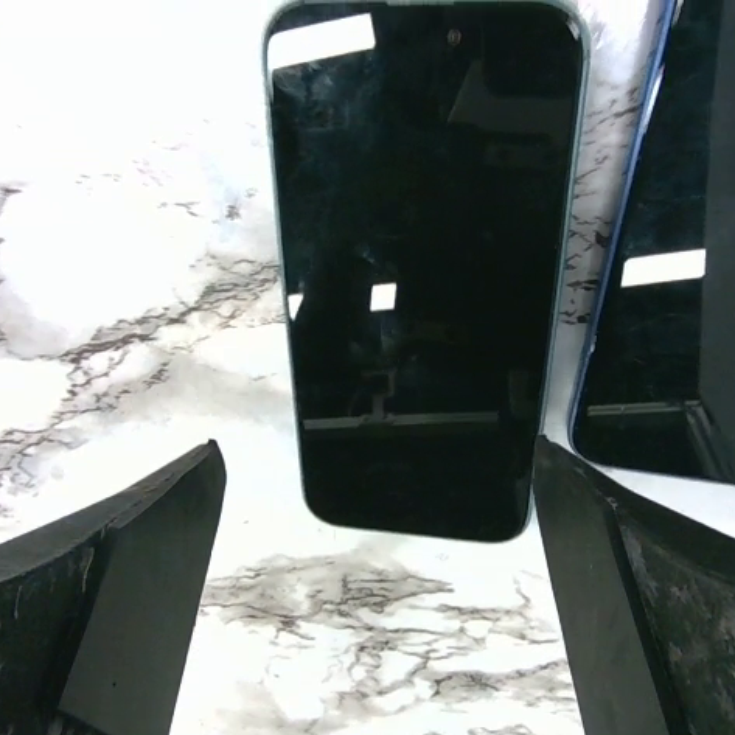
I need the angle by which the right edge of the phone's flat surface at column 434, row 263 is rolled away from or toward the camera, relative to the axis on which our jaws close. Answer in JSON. {"direction": "toward", "degrees": 10}
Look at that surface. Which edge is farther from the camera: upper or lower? Lower.
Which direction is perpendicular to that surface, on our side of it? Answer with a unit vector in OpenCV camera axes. (-0.22, 0.46, -0.86)
